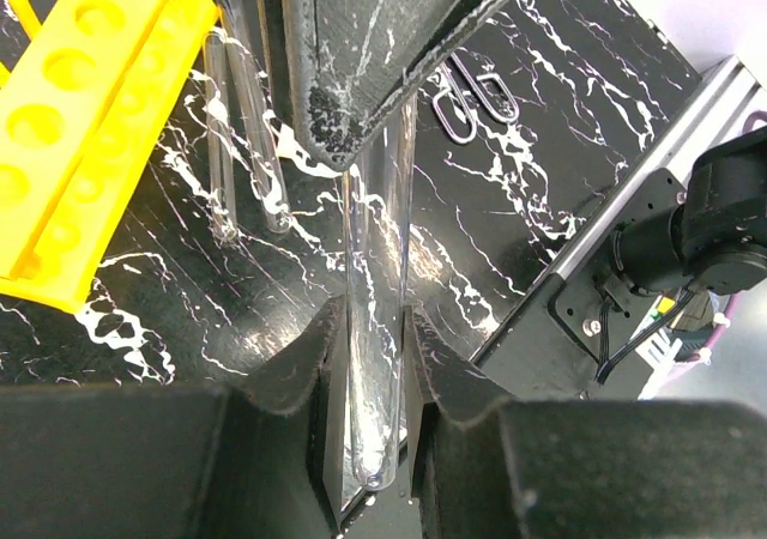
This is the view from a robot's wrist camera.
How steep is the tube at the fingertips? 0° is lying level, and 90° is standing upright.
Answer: 38 degrees
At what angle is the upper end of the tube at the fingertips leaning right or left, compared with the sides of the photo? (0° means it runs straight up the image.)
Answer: Right by 1 degree
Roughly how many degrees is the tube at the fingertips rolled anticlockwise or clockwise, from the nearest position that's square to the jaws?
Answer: 0 degrees
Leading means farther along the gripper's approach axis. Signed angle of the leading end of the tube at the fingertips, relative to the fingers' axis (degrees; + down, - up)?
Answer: -66
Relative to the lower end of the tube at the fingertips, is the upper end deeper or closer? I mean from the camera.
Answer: Closer
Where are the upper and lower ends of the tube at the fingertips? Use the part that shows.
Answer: [379, 96] and [374, 489]
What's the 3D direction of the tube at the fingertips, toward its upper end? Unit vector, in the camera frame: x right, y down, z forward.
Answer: x=0.02, y=-0.89, z=-0.45
